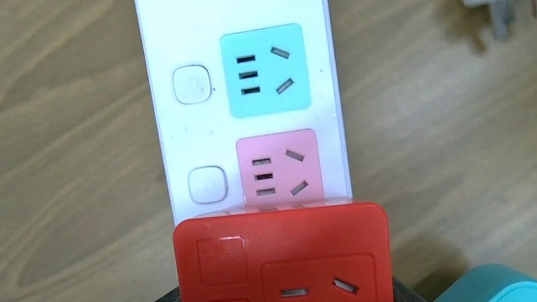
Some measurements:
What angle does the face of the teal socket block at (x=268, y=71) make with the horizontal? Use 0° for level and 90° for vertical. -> 1°
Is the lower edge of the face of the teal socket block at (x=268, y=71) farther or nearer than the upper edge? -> Nearer
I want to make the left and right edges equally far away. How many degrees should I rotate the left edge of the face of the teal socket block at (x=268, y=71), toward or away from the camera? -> Turn it 7° toward the camera
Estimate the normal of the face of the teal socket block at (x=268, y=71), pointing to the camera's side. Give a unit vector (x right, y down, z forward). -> x=-0.13, y=-0.10, z=-0.99
